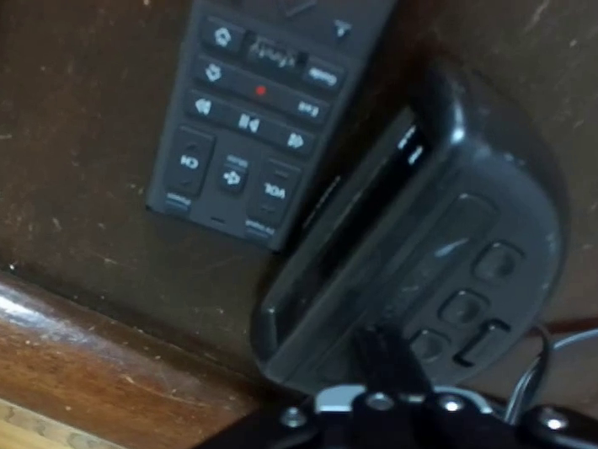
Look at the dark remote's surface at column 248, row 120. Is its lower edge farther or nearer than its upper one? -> Farther
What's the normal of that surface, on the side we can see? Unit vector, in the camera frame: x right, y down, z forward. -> [-0.07, 0.53, -0.84]
